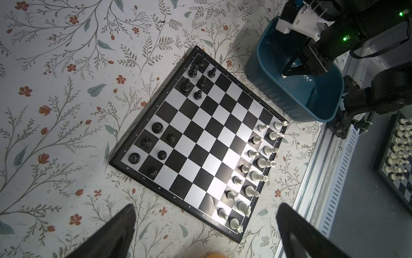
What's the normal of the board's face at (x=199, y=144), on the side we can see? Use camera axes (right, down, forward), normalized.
x=0.28, y=-0.15, z=-0.95
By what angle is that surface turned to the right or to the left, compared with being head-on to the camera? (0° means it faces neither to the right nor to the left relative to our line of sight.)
To the right by 14°.
